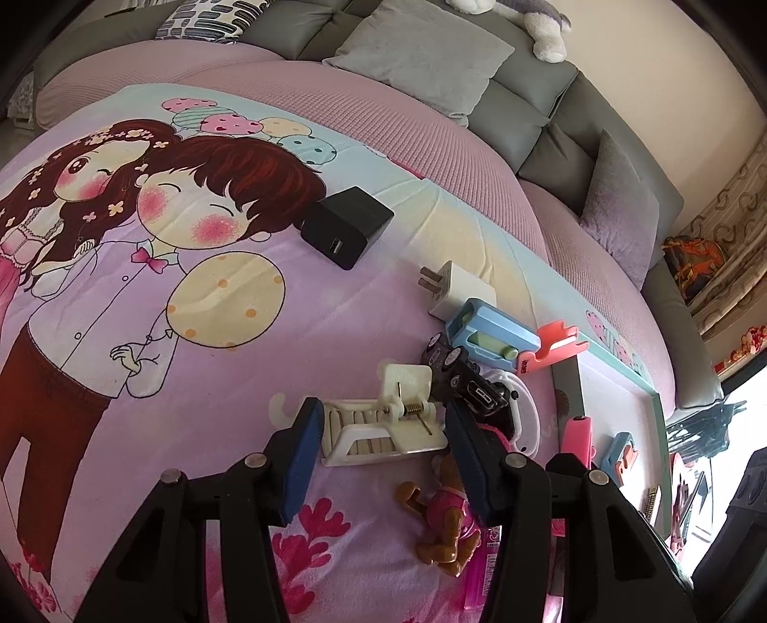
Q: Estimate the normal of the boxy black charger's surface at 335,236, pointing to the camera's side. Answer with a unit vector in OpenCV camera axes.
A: [-0.36, 0.53, -0.77]
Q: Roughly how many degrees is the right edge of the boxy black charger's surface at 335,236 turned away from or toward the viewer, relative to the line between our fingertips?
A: 21° toward the viewer
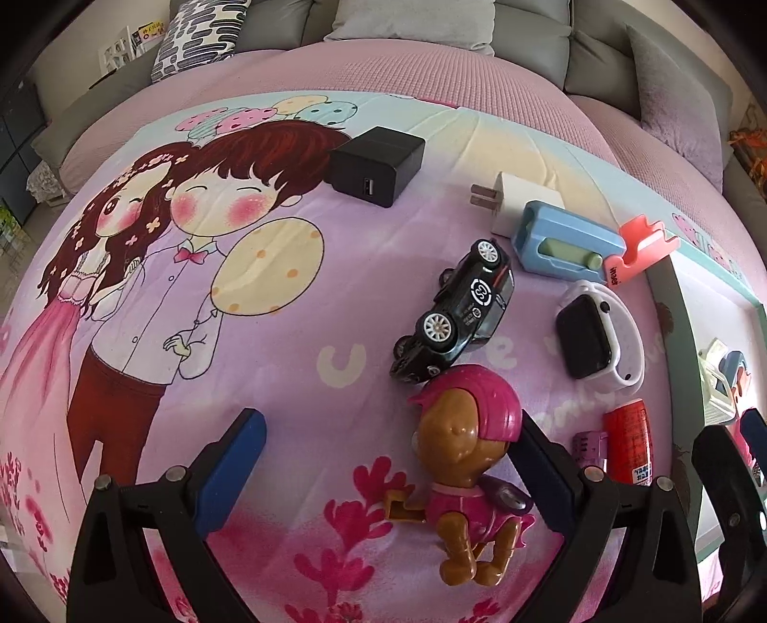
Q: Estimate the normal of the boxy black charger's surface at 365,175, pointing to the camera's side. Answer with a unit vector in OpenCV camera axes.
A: [-0.46, 0.72, -0.53]
